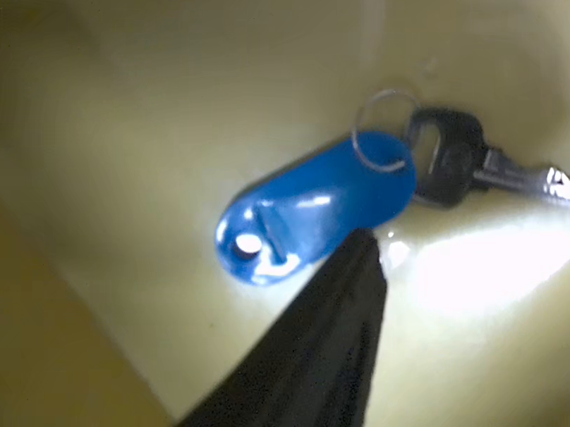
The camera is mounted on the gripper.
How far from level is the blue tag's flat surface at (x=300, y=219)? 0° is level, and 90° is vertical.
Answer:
2 degrees
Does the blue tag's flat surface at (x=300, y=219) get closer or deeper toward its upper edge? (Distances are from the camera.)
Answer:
closer
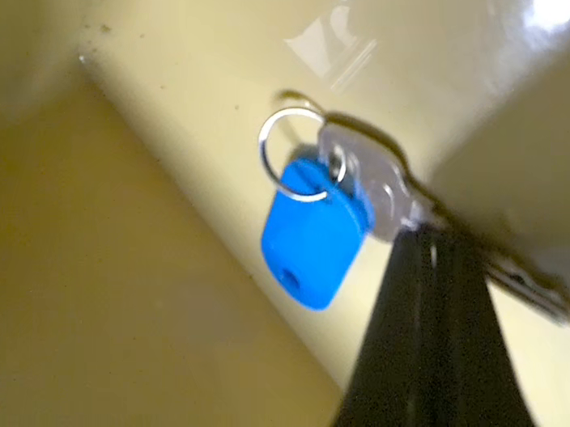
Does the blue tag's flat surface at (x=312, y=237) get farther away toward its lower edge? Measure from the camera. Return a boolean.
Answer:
true
